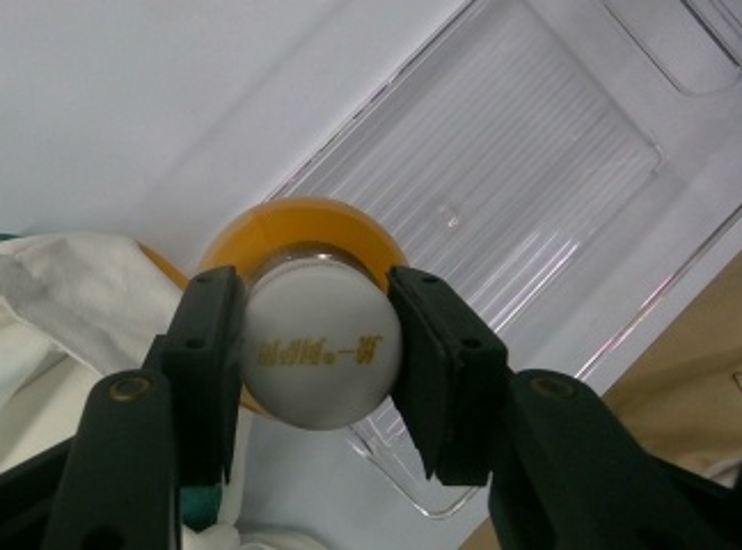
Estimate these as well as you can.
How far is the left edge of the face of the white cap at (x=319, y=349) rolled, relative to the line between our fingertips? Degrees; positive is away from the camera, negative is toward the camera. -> -1
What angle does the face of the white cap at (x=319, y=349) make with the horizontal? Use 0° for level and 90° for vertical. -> 4°
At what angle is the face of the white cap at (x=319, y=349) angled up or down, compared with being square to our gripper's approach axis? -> 13° up
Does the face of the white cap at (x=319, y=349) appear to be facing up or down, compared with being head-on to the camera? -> down
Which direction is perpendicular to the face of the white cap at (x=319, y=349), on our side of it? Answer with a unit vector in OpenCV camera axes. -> (0.22, 0.08, -0.97)
